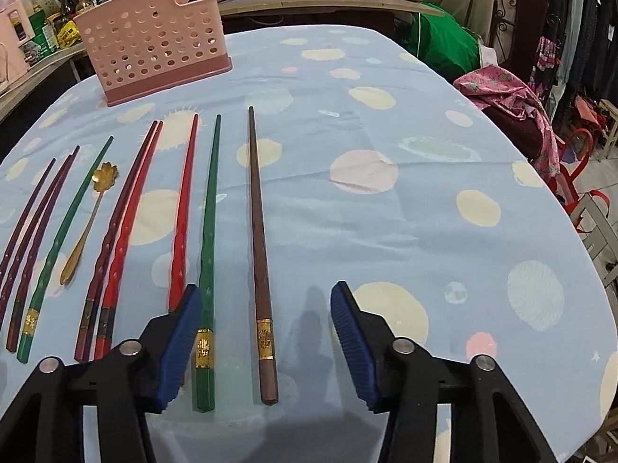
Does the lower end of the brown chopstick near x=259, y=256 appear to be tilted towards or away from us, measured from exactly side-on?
towards
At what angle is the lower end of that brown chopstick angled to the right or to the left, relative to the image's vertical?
4° right
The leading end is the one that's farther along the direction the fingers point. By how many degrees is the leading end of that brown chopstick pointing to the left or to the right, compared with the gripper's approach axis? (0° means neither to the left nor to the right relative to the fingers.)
5° left
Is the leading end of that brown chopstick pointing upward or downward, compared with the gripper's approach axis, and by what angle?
35° up
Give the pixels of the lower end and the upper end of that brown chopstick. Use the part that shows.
x=270, y=404 and x=250, y=106
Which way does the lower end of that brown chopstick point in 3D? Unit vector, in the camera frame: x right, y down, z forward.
(0.16, 0.79, -0.60)
